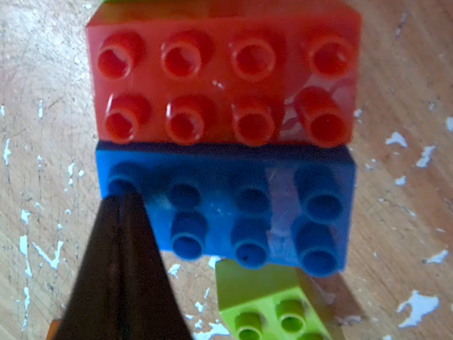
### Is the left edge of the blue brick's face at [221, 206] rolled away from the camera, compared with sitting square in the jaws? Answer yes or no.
Yes.

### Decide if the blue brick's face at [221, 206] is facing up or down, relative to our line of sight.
Down.

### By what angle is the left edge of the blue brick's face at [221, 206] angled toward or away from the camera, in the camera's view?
Toward by 4°.

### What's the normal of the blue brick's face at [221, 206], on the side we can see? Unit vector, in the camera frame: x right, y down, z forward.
x=0.07, y=0.62, z=-0.78

